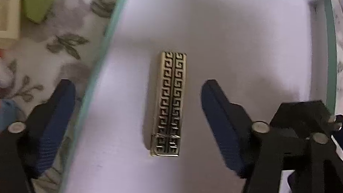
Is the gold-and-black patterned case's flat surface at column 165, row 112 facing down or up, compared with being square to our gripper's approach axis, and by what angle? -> 37 deg up
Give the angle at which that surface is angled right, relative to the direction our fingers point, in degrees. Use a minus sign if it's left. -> 4
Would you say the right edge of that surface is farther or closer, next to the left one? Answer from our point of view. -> Farther
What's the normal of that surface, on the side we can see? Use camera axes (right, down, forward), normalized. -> x=0.21, y=-0.07, z=-0.97
